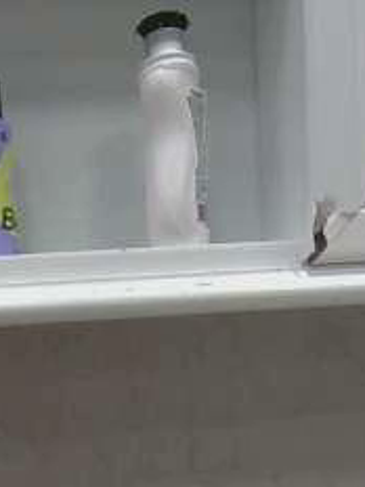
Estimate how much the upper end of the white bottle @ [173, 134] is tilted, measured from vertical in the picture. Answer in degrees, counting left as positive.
5

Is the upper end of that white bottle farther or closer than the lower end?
Farther

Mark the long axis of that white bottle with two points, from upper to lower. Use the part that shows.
[162, 11] and [182, 245]

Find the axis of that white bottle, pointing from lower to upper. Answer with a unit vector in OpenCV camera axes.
[-0.10, -0.97, 0.22]

